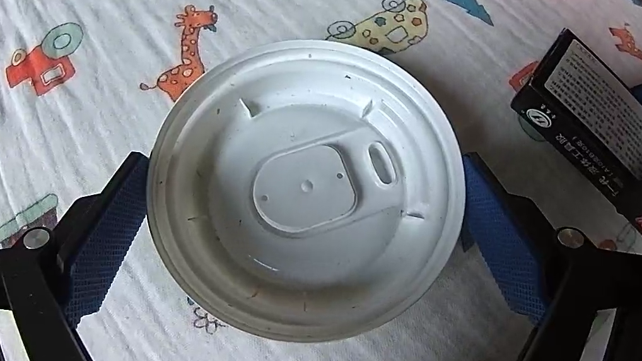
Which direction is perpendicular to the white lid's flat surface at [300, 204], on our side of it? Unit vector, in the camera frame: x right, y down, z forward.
(0.01, -0.23, -0.97)
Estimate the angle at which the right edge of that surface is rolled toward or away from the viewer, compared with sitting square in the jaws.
toward the viewer by 3°
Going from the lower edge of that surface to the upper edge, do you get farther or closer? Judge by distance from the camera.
farther
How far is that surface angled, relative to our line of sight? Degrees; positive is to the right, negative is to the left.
-2
